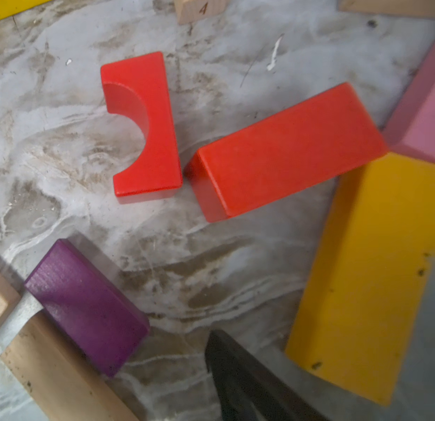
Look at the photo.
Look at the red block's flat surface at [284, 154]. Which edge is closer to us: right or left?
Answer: left
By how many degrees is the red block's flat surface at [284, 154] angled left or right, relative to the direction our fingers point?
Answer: left by 13 degrees
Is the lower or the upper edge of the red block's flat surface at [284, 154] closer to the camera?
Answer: lower
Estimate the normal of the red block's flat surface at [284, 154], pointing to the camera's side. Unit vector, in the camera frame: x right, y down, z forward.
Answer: x=0.29, y=-0.11, z=-0.95
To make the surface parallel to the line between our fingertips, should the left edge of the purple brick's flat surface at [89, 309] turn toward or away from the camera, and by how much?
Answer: turn it toward the camera by 10 degrees
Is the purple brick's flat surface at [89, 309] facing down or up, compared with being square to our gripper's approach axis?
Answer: up
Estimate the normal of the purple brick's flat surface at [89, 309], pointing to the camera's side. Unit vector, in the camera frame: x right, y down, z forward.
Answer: x=0.30, y=-0.09, z=-0.95
